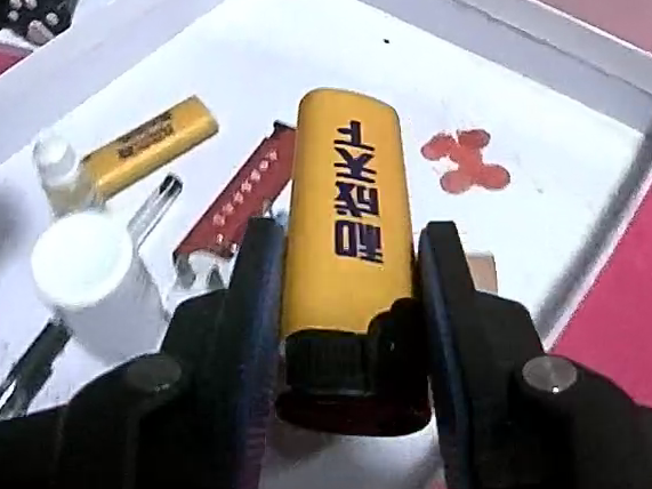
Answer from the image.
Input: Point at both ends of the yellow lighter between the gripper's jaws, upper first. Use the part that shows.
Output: <348, 88> and <355, 436>
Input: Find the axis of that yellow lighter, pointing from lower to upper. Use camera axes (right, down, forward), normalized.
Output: x=0.01, y=-0.78, z=0.63
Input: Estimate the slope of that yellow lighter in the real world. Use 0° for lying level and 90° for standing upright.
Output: 6°.
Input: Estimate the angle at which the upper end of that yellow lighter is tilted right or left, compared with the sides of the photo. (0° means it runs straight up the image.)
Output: 1° left.
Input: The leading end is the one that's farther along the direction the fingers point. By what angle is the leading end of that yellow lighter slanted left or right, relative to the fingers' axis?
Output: 1° left.
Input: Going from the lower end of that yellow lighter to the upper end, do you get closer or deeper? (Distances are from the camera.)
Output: Deeper.
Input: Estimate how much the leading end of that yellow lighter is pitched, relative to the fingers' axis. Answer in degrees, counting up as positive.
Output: 21
